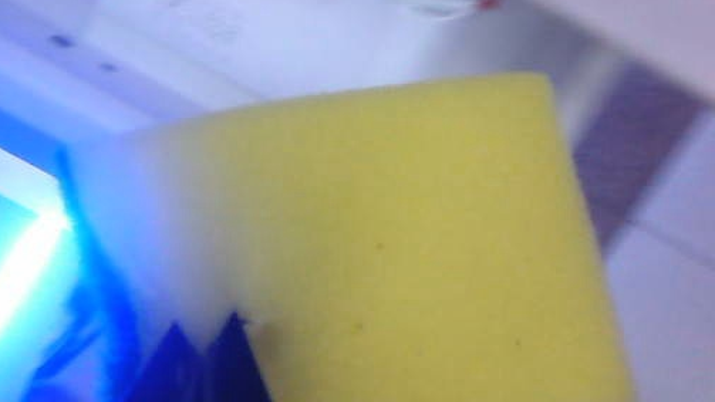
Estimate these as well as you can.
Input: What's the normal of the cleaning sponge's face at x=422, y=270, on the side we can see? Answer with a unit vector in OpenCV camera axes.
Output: [0.54, -0.16, -0.83]
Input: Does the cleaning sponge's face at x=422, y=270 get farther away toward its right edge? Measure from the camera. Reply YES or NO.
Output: YES
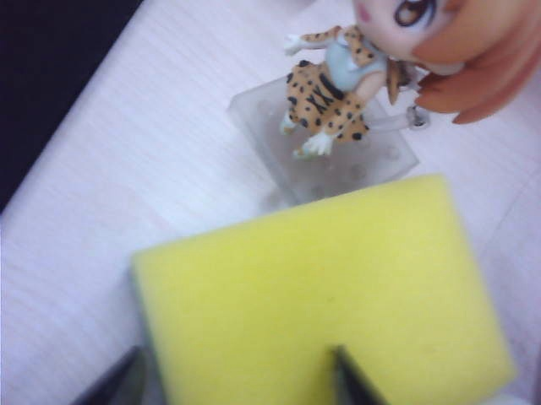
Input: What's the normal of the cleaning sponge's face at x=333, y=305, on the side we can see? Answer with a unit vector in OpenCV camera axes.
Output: [0.26, -0.28, -0.92]
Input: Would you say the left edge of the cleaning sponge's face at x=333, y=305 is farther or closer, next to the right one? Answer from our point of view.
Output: Closer.
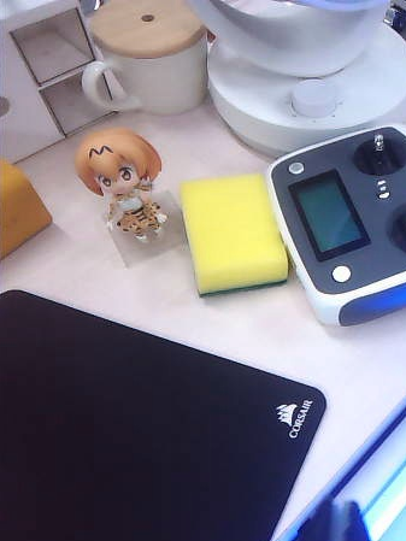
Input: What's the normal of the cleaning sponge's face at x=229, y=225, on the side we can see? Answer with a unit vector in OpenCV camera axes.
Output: [-0.17, -0.57, -0.80]
